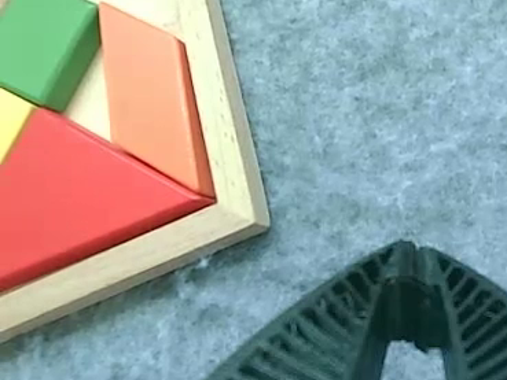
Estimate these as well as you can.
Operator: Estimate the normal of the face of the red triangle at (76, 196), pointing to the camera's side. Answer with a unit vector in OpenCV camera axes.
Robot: x=-0.54, y=-0.20, z=-0.82
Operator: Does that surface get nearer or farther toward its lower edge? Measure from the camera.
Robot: Nearer.
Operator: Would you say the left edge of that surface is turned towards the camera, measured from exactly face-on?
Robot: No.
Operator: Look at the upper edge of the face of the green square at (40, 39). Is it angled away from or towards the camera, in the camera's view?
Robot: Away.
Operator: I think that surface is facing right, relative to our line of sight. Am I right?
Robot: No.
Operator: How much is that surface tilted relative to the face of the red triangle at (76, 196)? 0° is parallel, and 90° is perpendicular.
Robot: 2 degrees.
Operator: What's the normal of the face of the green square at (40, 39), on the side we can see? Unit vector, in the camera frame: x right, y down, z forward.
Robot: x=-0.51, y=-0.20, z=-0.83
